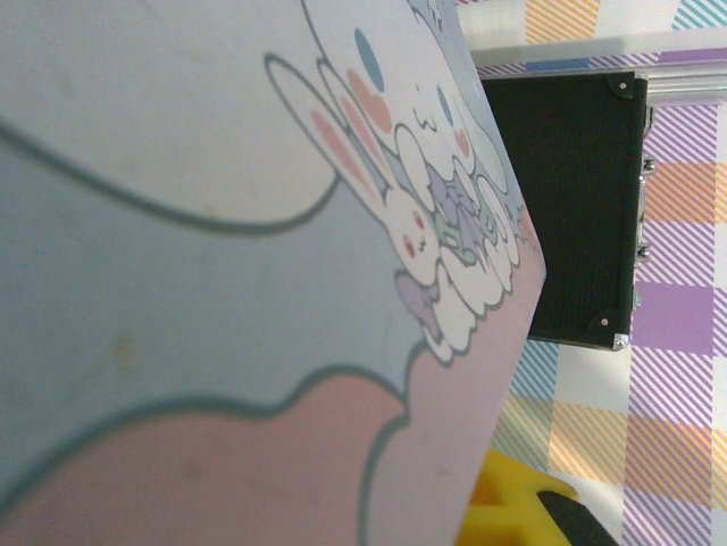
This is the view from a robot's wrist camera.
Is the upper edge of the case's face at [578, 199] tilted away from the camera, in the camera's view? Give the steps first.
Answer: Normal (right, down, forward): [-0.36, -0.19, -0.91]
Result: Yes
